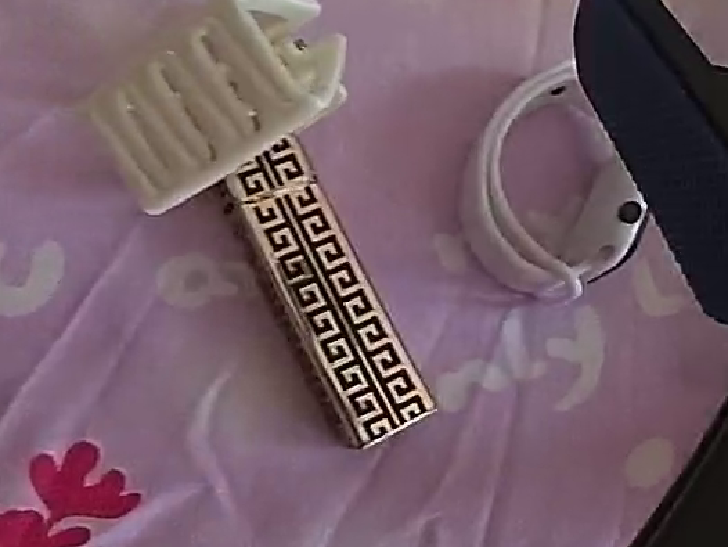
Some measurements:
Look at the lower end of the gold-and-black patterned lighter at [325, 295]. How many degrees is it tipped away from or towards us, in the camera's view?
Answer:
0 deg
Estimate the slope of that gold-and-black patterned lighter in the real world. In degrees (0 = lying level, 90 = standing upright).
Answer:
1 deg
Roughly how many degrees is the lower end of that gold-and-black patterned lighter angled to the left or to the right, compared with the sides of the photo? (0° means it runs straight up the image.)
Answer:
to the right by 27 deg
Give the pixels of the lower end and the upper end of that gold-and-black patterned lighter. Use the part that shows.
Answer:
[398, 435] and [255, 151]
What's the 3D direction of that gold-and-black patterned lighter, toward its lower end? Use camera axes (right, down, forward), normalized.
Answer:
[0.44, 0.90, -0.01]
